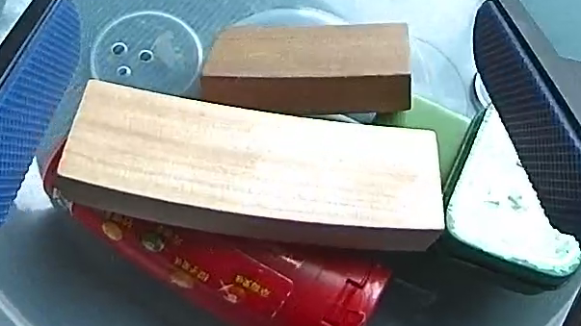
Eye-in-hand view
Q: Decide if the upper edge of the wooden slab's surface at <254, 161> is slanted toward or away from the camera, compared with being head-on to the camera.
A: Away from the camera
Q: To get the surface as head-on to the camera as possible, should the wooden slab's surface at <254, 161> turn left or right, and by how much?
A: Turn it 7 degrees left
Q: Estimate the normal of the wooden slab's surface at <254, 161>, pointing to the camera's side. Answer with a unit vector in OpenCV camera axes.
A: [0.15, -0.45, -0.88]
